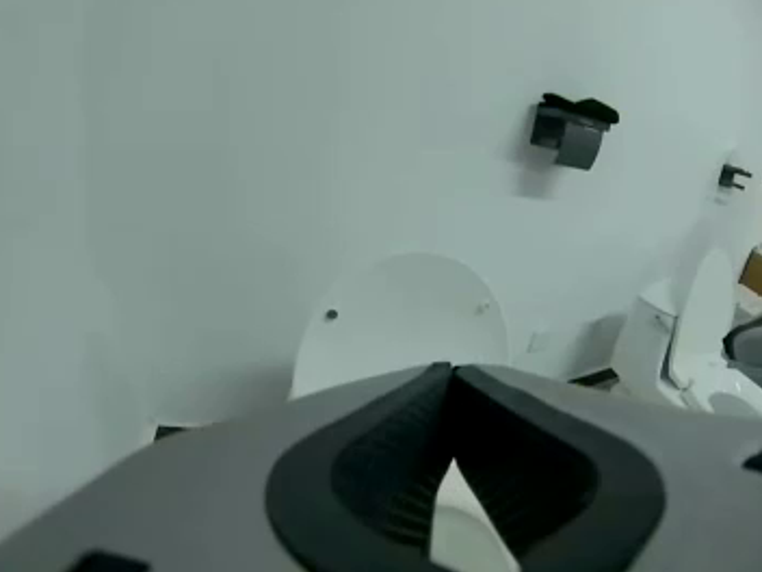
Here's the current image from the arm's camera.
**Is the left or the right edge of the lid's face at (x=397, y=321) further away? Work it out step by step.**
Normal (right, down, forward): (0.21, 0.30, -0.93)
Result: right

